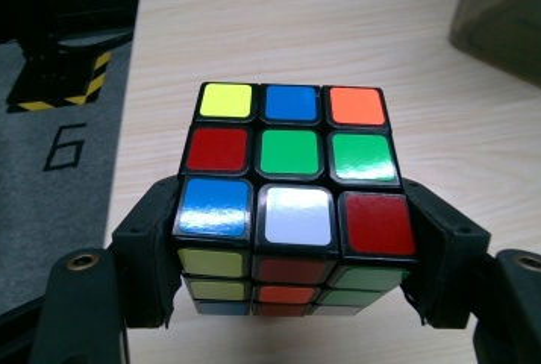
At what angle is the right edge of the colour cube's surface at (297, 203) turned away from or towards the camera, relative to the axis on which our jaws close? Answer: 1 deg away.
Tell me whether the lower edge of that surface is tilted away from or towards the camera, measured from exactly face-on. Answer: Towards.
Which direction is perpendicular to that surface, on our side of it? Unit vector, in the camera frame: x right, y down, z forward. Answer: x=0.05, y=-0.54, z=-0.84
